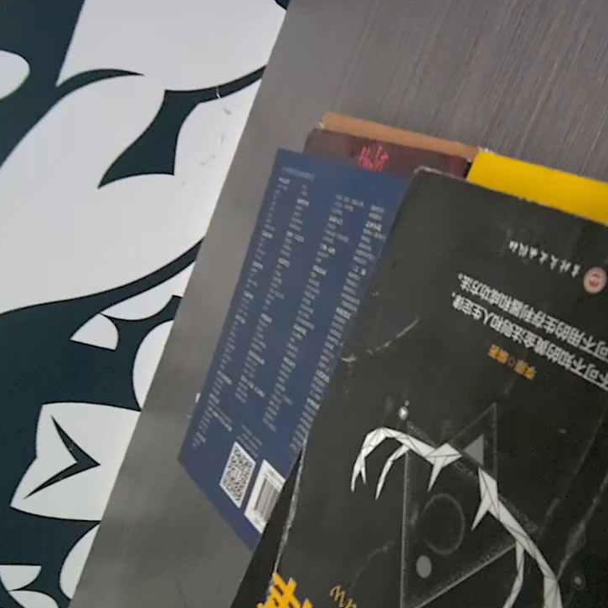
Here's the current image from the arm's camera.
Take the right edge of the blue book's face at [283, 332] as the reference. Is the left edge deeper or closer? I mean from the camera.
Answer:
deeper
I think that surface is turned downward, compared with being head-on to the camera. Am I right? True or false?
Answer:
false
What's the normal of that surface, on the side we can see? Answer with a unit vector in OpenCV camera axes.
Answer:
x=-0.81, y=-0.20, z=-0.54
